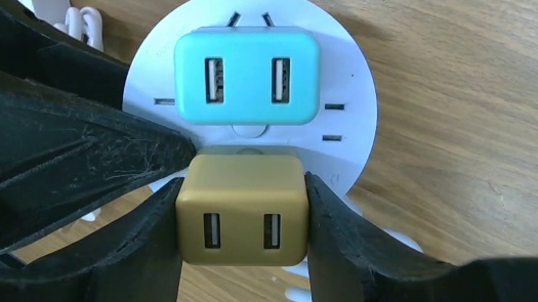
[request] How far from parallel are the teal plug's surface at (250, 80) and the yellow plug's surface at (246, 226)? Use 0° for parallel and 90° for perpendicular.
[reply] 4°
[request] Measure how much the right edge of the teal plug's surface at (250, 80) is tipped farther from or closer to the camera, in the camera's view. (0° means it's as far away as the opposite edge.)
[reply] Closer to the camera by 4°
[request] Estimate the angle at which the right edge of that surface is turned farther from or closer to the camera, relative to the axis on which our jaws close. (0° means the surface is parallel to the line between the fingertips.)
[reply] Closer to the camera by 3°
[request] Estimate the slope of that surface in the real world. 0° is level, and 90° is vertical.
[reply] 20°
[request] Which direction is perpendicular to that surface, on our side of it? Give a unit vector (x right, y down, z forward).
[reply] x=-0.03, y=0.30, z=-0.95
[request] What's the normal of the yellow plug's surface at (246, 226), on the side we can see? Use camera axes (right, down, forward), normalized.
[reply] x=0.02, y=0.34, z=-0.94
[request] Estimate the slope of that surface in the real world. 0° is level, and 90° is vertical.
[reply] 23°
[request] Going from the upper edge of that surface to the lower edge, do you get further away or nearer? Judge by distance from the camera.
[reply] Further away
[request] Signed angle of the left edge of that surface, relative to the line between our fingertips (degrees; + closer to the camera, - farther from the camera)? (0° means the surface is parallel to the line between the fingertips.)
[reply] 0
